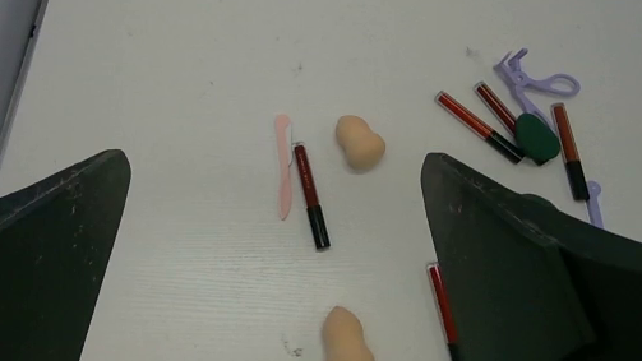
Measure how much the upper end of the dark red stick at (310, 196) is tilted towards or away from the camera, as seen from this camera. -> 17 degrees away from the camera
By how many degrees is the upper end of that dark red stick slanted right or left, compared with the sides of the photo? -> 14 degrees left
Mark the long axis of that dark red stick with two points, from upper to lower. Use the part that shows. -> (297, 144) and (324, 249)
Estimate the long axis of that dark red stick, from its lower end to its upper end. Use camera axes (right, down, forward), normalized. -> x=-0.24, y=-0.92, z=0.32
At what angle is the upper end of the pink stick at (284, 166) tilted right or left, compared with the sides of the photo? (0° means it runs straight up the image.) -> 2 degrees left
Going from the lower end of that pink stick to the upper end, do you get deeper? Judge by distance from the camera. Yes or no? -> Yes
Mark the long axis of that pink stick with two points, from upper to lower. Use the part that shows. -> (282, 114) and (286, 219)
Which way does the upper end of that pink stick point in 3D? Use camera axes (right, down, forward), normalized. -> x=-0.06, y=-0.95, z=0.31
